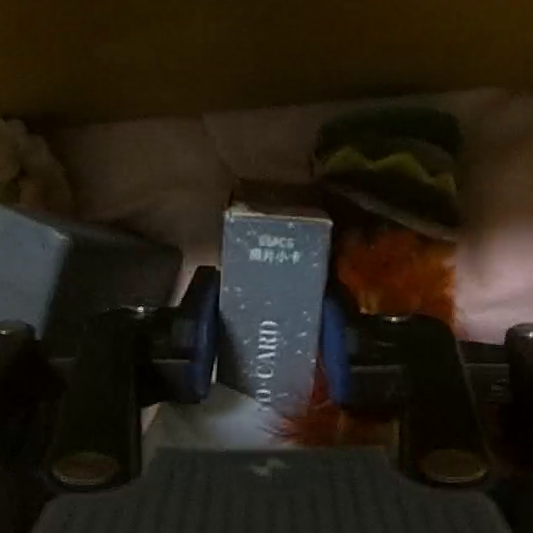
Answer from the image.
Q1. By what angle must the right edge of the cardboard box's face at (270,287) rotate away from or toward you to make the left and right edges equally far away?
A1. Turn it away from me by 6 degrees

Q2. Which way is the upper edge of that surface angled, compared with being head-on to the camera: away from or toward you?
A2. Toward

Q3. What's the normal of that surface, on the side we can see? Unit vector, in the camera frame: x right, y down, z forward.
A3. (-0.12, 0.15, -0.98)

